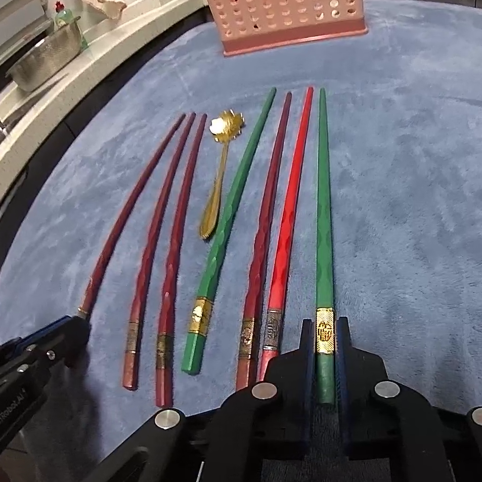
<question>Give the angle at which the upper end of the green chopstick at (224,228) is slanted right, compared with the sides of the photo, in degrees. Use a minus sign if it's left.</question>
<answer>17</answer>
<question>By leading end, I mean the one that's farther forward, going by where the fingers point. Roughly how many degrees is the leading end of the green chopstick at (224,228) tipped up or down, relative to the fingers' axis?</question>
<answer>up by 44 deg</answer>
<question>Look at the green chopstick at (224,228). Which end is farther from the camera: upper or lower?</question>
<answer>the upper end</answer>
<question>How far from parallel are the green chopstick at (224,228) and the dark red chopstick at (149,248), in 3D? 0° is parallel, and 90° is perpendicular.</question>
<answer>9 deg</answer>
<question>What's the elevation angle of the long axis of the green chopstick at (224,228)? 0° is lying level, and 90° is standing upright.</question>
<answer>1 deg</answer>
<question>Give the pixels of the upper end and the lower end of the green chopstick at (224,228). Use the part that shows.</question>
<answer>(275,87) and (189,374)</answer>
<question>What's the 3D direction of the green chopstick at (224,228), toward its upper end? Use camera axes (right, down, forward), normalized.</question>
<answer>[0.22, -0.84, 0.50]</answer>
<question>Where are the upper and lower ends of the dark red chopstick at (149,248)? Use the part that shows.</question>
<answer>(193,112) and (129,389)</answer>
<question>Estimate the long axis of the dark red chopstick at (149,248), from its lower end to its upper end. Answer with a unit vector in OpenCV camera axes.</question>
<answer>[0.06, -0.83, 0.55]</answer>
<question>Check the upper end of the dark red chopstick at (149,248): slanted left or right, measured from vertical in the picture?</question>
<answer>right</answer>
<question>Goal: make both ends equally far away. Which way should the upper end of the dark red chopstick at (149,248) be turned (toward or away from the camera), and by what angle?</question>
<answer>turn it toward the camera by 37 deg</answer>
